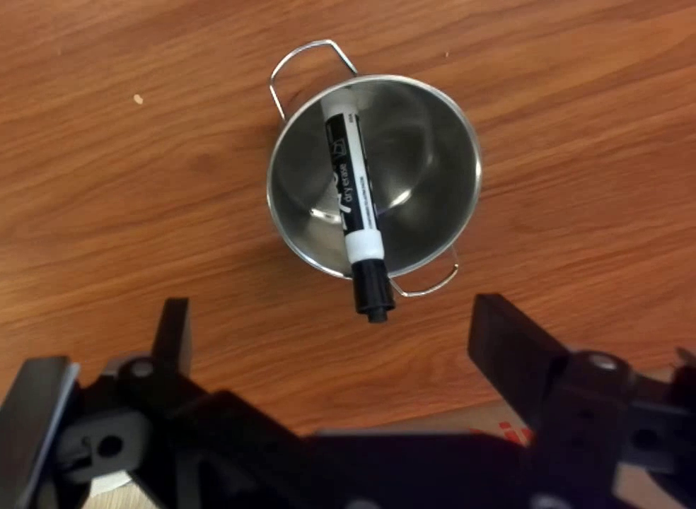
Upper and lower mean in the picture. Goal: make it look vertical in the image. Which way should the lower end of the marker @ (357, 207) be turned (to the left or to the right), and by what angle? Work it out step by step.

Ends: lower (378, 322); upper (336, 89)
Result: Turn it to the left by 10 deg.

